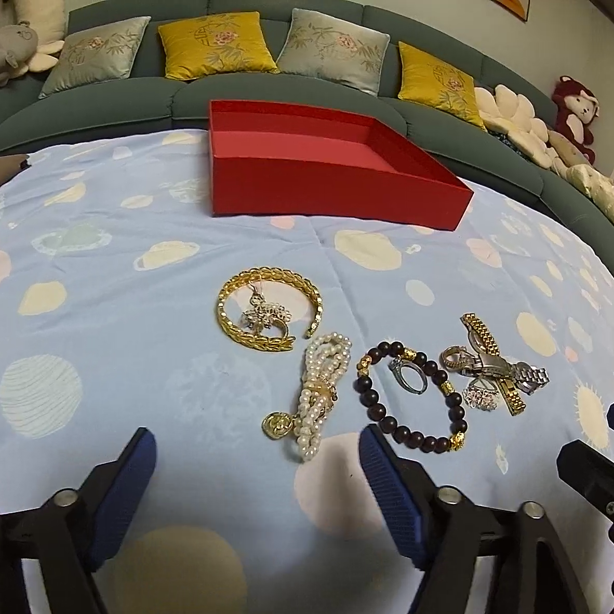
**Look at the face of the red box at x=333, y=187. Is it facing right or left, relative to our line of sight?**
right

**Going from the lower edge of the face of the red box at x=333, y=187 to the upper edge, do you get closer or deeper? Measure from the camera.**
closer

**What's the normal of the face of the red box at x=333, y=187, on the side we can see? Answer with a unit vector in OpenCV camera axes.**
[0.23, 0.77, -0.60]

